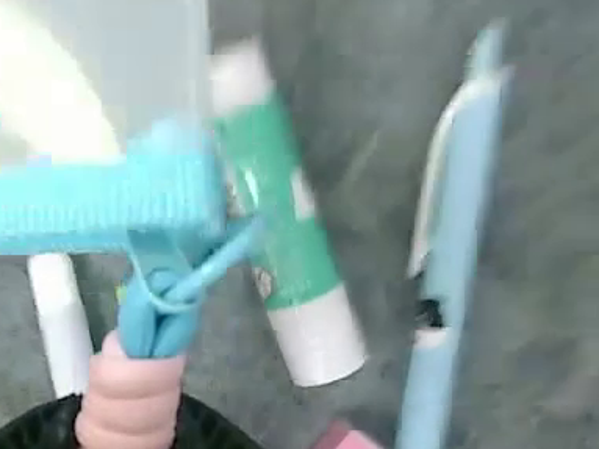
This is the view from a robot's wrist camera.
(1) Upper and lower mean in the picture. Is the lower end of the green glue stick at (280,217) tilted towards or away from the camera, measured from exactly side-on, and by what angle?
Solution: away from the camera by 10°
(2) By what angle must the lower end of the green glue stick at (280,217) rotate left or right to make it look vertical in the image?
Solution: turn it left by 16°
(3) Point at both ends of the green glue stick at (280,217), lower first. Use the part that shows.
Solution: (328,383) and (230,43)
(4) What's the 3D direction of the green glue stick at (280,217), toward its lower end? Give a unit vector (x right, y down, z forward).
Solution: (0.27, 0.95, 0.18)
